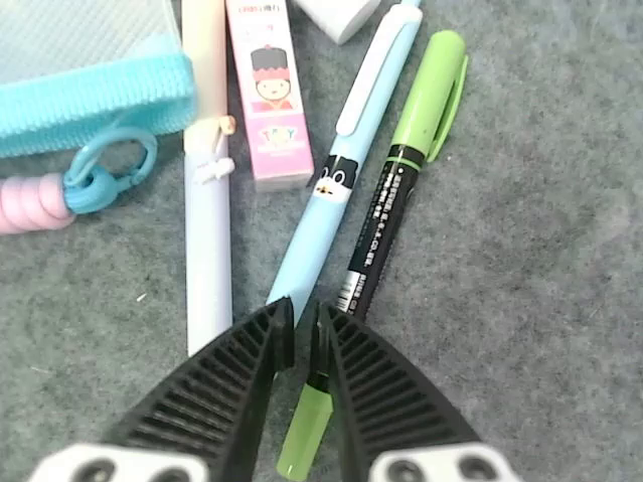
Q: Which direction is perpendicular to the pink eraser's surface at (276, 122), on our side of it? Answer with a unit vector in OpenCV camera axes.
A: [0.11, -0.10, -0.99]
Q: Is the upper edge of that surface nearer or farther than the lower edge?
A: Farther
